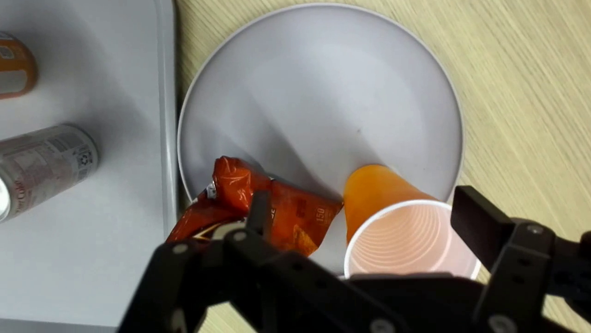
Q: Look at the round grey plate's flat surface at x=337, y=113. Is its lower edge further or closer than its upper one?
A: Further
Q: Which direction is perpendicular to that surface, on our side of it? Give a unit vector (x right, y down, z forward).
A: (-0.03, 0.33, -0.95)
